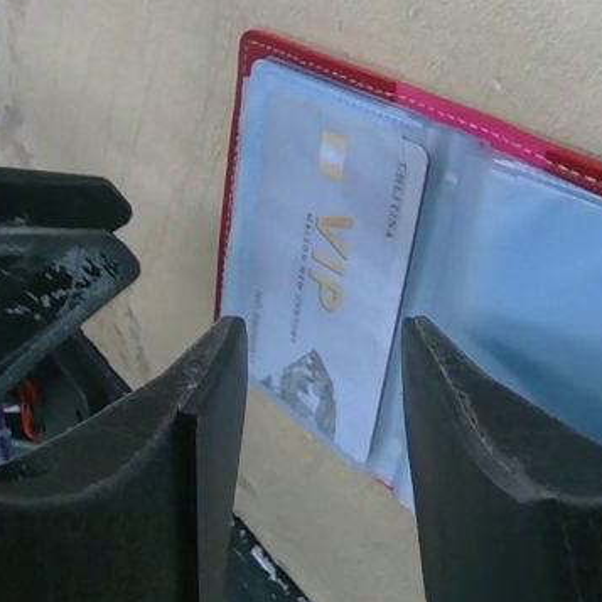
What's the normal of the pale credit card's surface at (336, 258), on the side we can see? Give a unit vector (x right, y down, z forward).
x=-0.75, y=0.25, z=-0.60
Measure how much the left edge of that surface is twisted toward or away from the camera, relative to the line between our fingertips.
47° away
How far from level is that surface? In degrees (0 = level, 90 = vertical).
1°
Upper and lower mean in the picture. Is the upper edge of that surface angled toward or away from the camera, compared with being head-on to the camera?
toward
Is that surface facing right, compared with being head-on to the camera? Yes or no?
no
